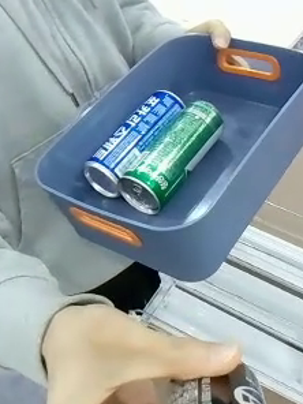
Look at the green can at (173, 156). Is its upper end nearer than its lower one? no
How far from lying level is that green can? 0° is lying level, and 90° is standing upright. 2 deg
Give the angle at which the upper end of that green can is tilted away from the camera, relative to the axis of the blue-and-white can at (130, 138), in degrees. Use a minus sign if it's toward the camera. -3
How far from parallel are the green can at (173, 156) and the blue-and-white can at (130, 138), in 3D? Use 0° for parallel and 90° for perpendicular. 4 deg
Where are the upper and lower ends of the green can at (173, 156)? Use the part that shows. (216, 108) and (131, 205)
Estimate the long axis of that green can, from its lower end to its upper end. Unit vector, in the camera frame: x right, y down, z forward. [0.57, -0.70, 0.42]
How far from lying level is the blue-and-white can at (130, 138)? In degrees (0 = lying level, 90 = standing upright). 3 deg
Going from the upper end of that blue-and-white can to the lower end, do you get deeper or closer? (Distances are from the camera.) closer
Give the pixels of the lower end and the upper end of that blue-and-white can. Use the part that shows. (90, 186) and (172, 92)
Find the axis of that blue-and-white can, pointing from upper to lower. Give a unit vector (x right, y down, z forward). [-0.53, 0.71, -0.47]
